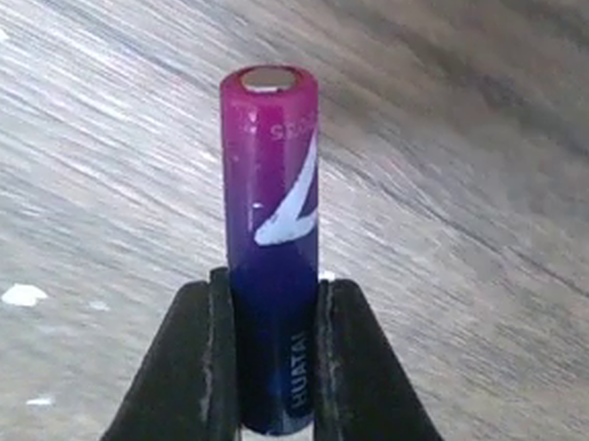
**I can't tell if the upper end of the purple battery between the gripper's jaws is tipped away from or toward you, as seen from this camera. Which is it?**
Toward.

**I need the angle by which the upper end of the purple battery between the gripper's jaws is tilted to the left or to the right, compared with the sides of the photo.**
Left by 2 degrees.

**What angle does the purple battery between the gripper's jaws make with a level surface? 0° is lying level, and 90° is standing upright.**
0 degrees.

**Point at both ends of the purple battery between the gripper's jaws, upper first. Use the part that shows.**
267,66 and 277,434

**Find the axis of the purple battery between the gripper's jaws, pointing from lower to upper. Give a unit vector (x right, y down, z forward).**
x=-0.02, y=-0.86, z=-0.51

